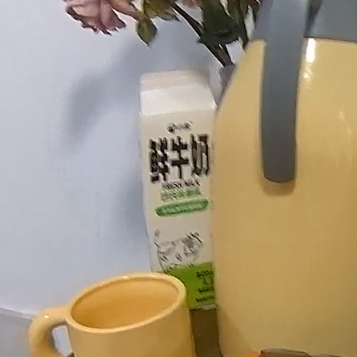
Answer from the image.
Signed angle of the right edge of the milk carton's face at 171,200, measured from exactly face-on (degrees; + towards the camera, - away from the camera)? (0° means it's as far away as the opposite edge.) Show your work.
Normal (right, down, forward): [0.06, 0.15, -0.99]
Result: -3

